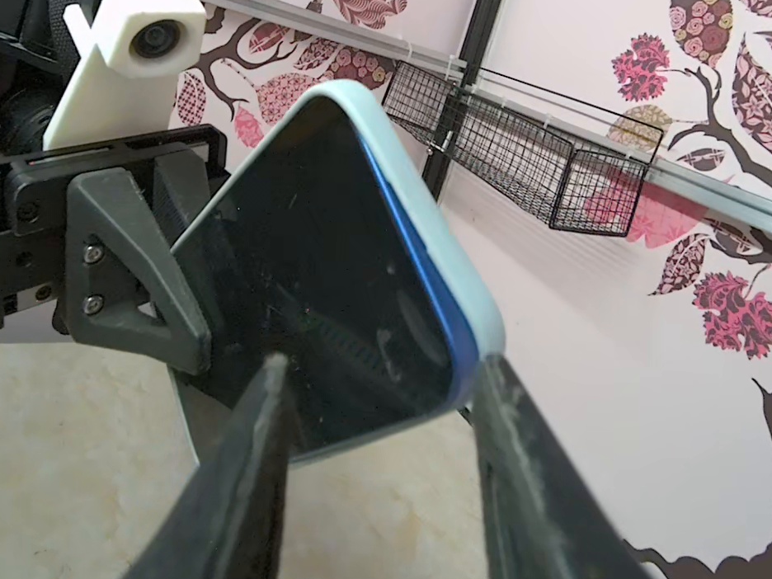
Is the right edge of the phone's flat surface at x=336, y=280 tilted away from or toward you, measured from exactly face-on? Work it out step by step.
Normal (right, down, forward): [-0.70, 0.31, -0.65]
Result: toward me
